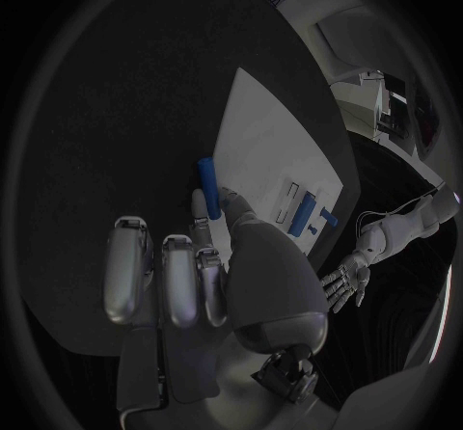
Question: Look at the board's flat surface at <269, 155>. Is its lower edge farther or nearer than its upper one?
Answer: Farther

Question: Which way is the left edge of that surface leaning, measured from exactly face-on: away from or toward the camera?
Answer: Toward

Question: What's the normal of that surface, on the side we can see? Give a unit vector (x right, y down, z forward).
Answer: x=0.44, y=0.47, z=-0.76

